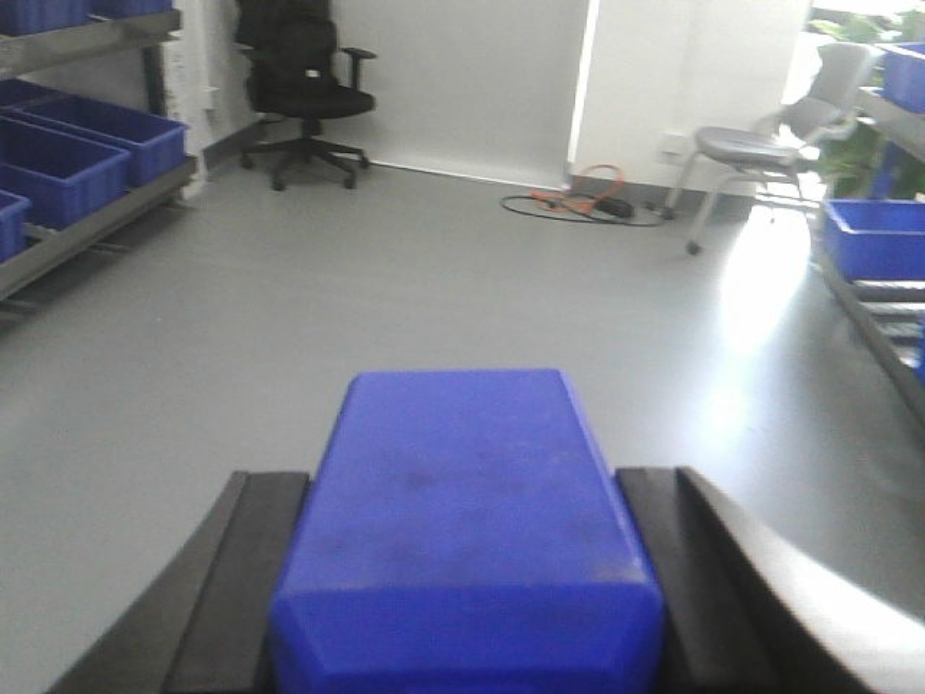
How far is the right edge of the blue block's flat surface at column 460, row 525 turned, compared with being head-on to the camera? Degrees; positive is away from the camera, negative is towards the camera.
-1
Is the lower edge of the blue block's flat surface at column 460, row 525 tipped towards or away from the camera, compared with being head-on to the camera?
towards
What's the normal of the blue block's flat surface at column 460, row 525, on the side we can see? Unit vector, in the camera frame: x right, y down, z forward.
(-0.01, -0.90, -0.43)
